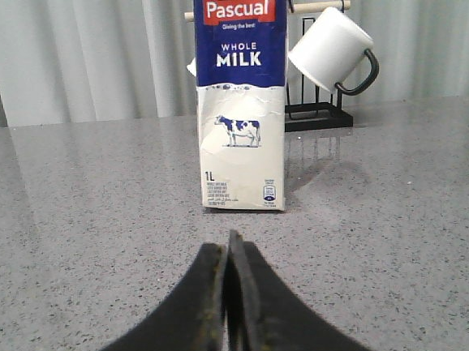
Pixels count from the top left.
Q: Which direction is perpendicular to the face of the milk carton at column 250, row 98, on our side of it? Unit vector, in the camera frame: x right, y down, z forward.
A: x=-0.21, y=0.30, z=-0.93
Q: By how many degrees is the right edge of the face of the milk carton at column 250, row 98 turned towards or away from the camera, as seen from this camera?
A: towards by 10°
